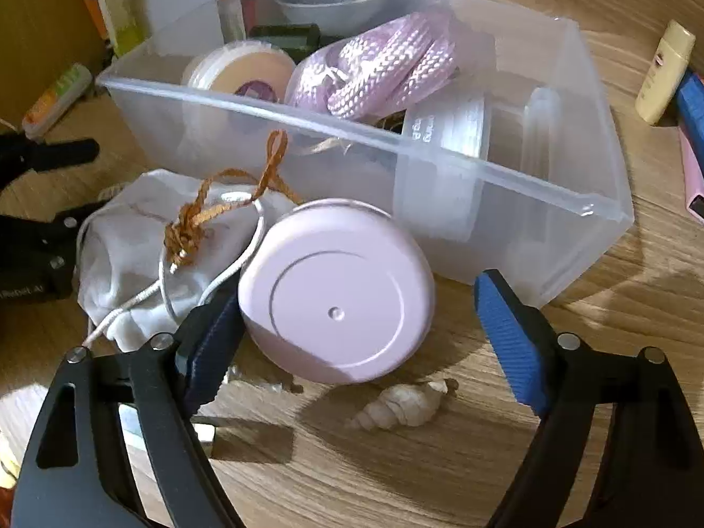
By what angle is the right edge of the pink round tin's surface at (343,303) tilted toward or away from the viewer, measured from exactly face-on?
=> Toward the viewer by 7 degrees.
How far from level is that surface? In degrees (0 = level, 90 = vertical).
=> 44 degrees.
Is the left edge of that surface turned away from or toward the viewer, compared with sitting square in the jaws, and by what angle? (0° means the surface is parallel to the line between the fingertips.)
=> Away from the viewer by 3 degrees.
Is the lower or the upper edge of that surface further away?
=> The lower edge.
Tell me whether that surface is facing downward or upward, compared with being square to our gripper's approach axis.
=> Upward.
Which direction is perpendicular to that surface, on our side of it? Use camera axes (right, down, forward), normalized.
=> (-0.08, 0.30, -0.95)
